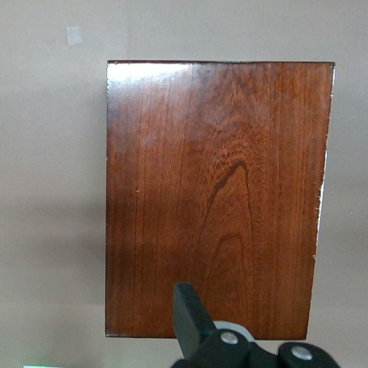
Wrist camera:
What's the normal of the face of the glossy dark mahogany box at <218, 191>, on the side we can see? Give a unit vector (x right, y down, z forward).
[0.23, 0.19, -0.95]

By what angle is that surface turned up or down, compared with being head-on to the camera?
13° down

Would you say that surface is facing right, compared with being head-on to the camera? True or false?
true

